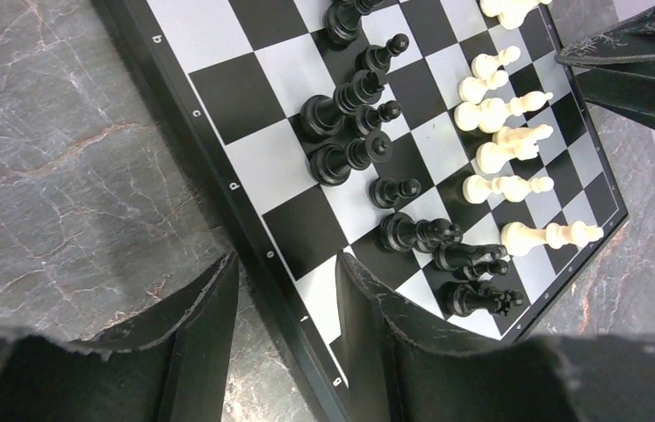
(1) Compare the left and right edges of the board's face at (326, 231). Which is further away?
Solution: Right.
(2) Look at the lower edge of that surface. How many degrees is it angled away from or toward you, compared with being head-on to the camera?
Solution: Toward by 3 degrees.
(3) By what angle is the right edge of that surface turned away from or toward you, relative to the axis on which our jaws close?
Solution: Away by 25 degrees.
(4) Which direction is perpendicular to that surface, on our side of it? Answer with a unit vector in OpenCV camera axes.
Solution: [0.51, -0.10, -0.85]
